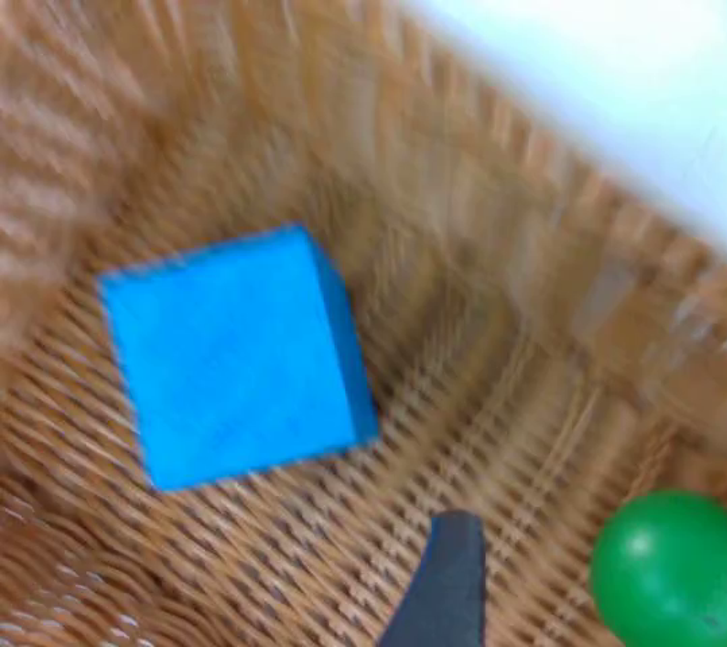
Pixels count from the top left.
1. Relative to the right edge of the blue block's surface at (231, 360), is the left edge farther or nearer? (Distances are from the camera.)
Farther
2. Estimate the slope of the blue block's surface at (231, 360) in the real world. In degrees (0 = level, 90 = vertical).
3 degrees
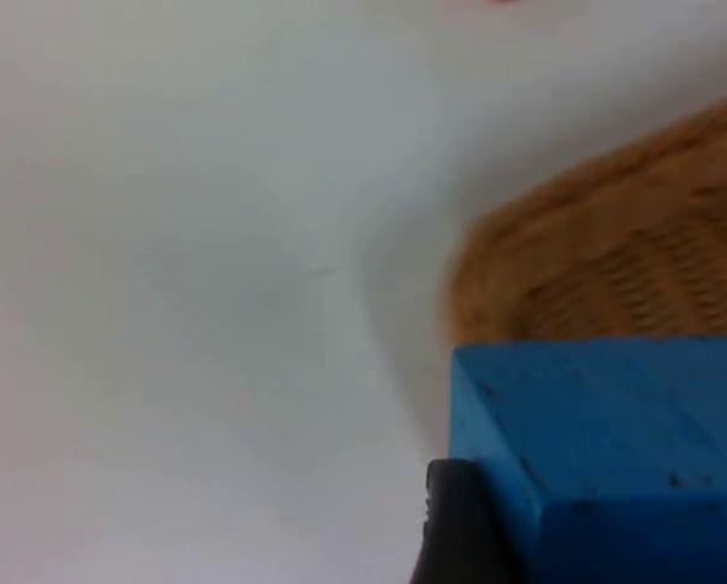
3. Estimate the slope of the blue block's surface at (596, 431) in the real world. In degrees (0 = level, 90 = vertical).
65 degrees
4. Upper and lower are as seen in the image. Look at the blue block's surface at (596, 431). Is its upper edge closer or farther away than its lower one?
Farther away
